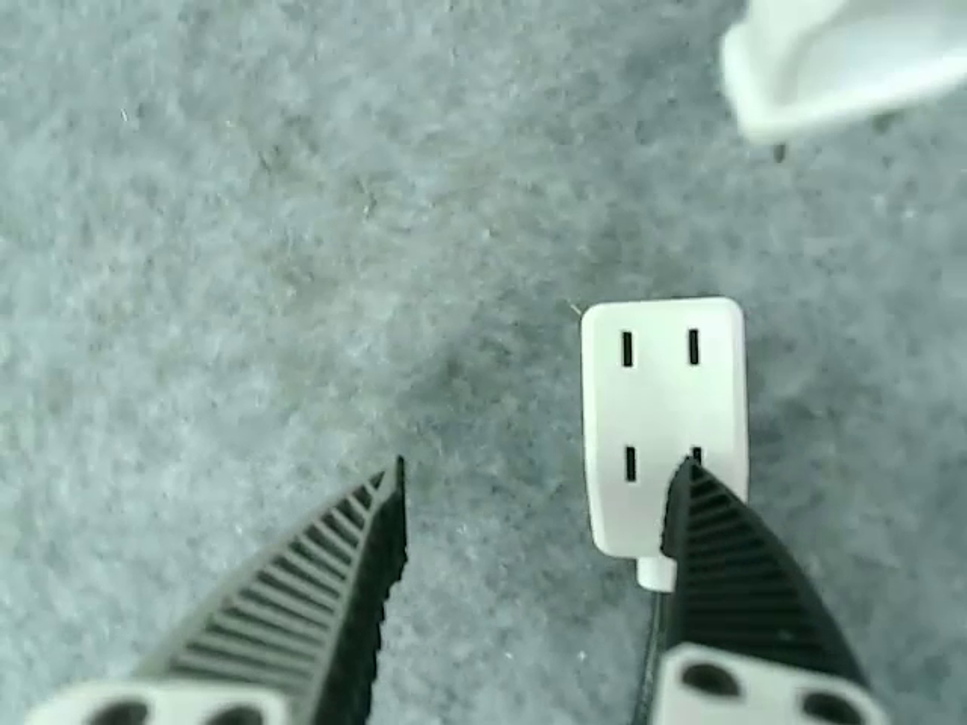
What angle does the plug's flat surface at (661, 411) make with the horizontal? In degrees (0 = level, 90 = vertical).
2 degrees
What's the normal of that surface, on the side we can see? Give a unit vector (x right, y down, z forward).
x=-0.22, y=-0.05, z=-0.97
